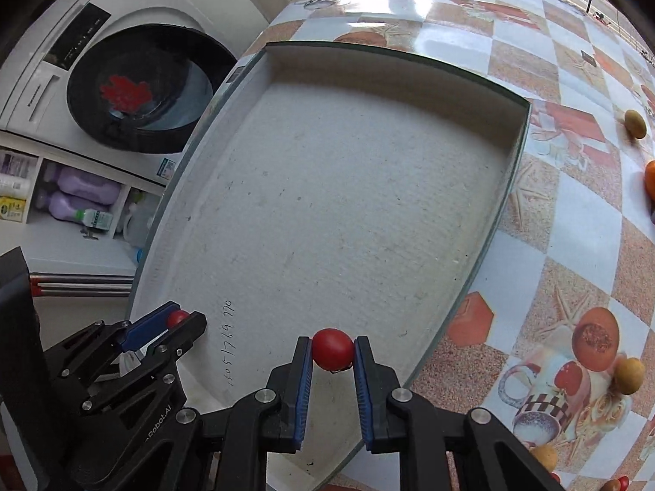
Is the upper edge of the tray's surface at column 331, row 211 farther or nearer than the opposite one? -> Farther
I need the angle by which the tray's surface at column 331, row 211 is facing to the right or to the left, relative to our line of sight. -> 19 degrees to the left
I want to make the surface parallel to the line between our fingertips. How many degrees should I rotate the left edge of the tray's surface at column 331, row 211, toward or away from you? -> Turn it 18 degrees toward me
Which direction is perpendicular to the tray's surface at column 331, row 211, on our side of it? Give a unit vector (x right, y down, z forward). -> x=-0.32, y=-0.18, z=-0.93
